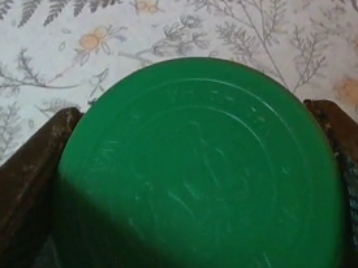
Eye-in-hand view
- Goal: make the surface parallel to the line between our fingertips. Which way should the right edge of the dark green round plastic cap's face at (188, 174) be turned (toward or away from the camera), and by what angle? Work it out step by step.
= Normal (right, down, forward): x=-0.10, y=-0.30, z=-0.95
Line between the fingertips: x=1.00, y=-0.01, z=-0.02
Result: Turn it away from the camera by 4 degrees.
